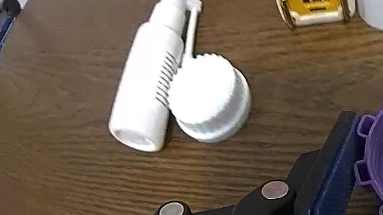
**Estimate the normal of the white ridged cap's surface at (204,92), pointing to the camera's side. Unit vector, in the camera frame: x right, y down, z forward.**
(-0.43, -0.44, -0.79)

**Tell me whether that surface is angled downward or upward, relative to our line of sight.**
Up.

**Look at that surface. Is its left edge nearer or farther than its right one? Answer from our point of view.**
Farther.

